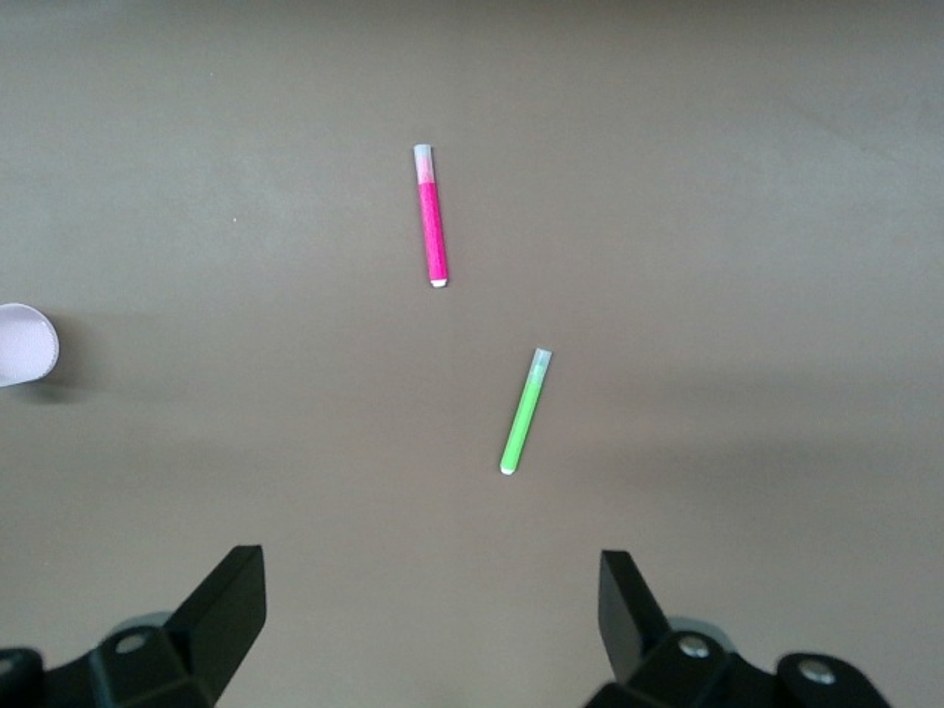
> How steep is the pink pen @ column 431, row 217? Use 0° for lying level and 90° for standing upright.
0°.
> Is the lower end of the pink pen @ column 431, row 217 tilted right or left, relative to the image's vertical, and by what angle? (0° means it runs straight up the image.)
7° right.
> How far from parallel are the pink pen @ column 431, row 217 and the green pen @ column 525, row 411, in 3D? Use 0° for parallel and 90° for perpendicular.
23°.
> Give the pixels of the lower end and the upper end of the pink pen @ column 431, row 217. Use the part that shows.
column 440, row 287 and column 421, row 144
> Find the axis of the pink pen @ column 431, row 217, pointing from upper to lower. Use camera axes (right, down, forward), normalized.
x=0.12, y=0.98, z=0.14
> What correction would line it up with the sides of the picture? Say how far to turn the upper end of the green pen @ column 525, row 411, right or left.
Turn it 17° left.
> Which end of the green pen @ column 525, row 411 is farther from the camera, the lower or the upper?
The lower end.
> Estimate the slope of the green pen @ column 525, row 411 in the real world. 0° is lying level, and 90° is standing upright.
1°.
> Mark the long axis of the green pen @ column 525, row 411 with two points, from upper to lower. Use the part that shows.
column 544, row 349 and column 505, row 474
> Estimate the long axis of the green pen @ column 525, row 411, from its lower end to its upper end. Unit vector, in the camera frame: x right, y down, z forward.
x=0.27, y=-0.95, z=-0.15
